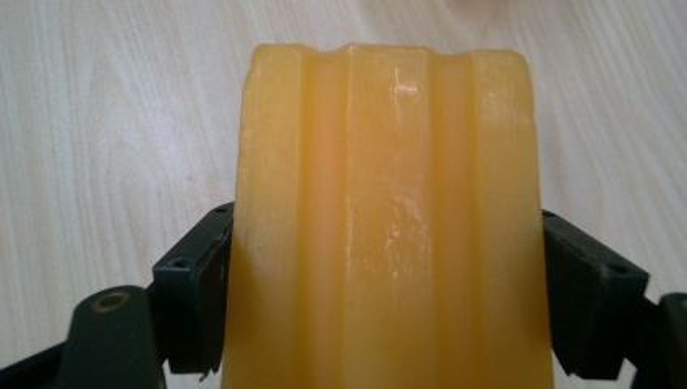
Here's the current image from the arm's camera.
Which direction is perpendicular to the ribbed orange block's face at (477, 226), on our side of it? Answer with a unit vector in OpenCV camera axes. (0.00, -0.15, -0.99)
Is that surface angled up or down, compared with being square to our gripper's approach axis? Up
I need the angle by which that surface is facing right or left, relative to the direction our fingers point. 0 degrees
